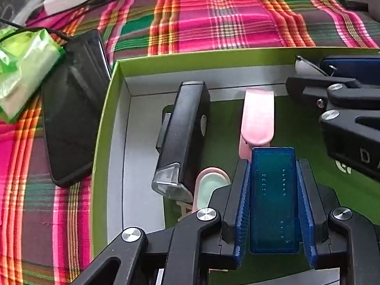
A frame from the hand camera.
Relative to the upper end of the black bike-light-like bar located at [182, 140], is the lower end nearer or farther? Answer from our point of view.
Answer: nearer
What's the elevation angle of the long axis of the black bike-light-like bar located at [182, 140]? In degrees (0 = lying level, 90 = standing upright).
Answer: 2°
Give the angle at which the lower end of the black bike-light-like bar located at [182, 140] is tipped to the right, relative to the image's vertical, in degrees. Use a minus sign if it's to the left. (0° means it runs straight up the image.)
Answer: -13
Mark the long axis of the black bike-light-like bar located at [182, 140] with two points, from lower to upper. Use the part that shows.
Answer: [170, 201] and [197, 80]
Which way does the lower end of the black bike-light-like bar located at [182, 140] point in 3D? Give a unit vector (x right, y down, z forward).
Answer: [-0.19, 0.86, -0.48]
